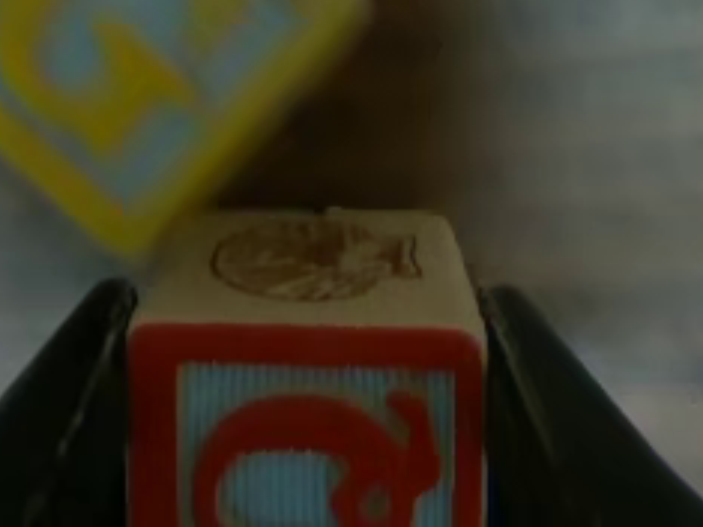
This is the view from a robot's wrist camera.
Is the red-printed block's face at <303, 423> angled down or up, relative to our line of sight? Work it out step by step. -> Normal (right, down, forward): (0.03, 0.30, -0.95)
Result: down
